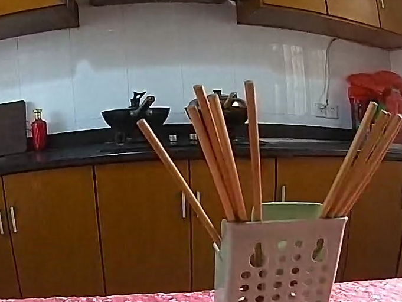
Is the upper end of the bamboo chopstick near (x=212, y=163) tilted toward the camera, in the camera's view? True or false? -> true
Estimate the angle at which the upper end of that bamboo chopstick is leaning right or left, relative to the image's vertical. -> left by 20°
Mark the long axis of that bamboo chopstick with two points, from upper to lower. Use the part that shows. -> (x=190, y=104) and (x=232, y=221)
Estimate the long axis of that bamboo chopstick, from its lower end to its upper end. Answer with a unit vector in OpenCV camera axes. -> (-0.30, -0.83, -0.47)
